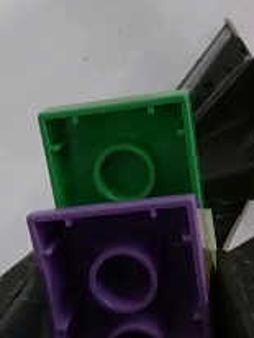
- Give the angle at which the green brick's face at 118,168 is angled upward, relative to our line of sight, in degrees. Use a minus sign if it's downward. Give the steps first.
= Normal (right, down, forward): x=-0.12, y=0.23, z=-0.96
Result: -14
